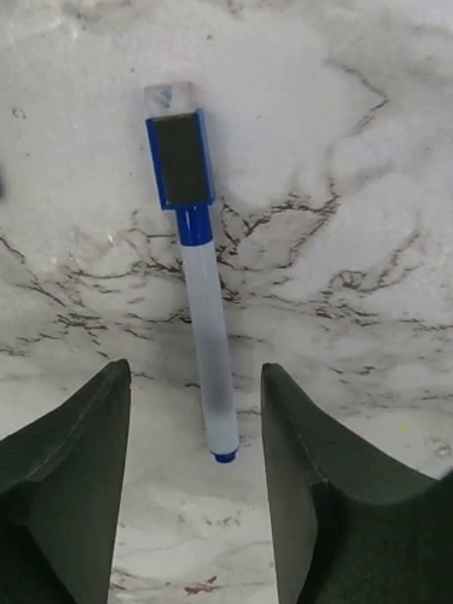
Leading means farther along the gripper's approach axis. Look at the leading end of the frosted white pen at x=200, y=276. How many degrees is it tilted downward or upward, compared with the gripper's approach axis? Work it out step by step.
Ends: upper x=171, y=83; lower x=229, y=462
Axis, lower to upper (right, down, forward): x=-0.12, y=-0.88, z=-0.47
Fingers: x=-0.01, y=-0.76, z=0.65
Result: up by 68 degrees

